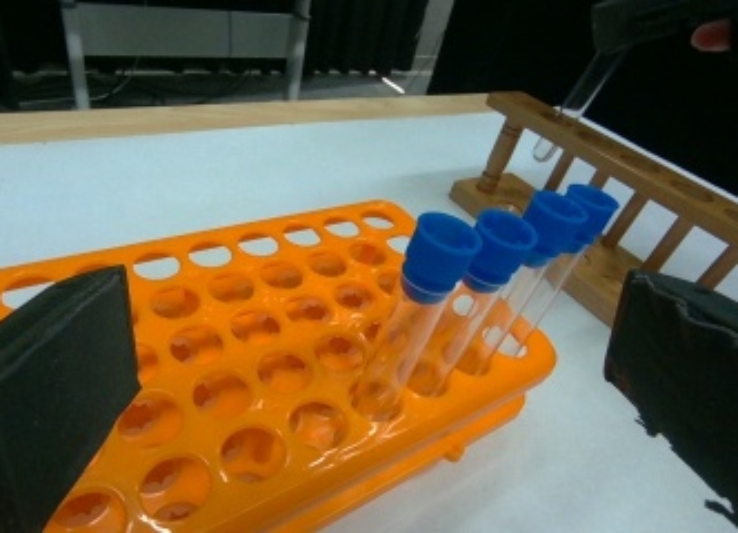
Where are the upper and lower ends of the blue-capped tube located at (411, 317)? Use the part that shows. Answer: (455, 217) and (367, 418)
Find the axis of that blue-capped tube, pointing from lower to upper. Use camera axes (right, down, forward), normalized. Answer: x=0.23, y=-0.73, z=-0.64
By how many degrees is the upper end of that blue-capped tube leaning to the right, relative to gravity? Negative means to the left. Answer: 1
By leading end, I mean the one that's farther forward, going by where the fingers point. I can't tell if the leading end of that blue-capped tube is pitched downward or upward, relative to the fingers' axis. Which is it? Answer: down
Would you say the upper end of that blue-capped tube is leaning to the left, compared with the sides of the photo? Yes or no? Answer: no
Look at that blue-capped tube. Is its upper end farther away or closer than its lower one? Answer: closer
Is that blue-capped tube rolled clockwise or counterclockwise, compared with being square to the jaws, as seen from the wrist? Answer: CW
